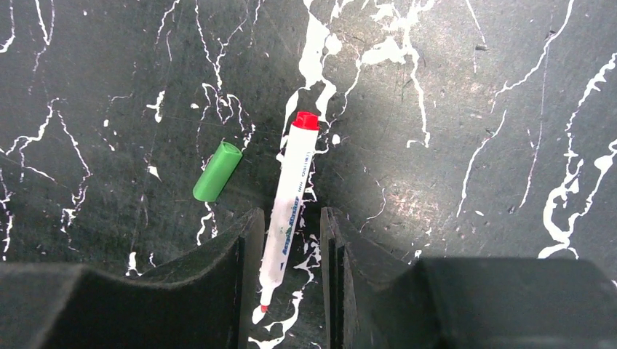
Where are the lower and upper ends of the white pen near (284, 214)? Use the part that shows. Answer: (260, 324) and (307, 112)
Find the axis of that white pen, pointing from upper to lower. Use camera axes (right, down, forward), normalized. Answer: [-0.22, 0.94, 0.27]
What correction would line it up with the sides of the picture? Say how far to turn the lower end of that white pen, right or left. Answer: turn it right by 12 deg
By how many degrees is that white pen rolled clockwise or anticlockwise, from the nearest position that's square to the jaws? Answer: clockwise by 15 deg
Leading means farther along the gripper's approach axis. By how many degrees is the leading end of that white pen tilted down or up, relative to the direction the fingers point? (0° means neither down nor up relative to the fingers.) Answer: up by 57 deg
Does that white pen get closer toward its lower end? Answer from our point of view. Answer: no
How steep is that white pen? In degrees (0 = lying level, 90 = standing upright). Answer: 1 deg
